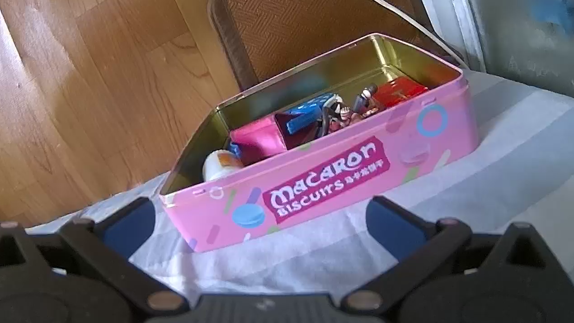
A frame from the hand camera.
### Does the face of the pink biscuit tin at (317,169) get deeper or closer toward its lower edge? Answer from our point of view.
Deeper

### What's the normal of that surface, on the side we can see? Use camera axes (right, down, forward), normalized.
[0.01, 0.46, -0.89]

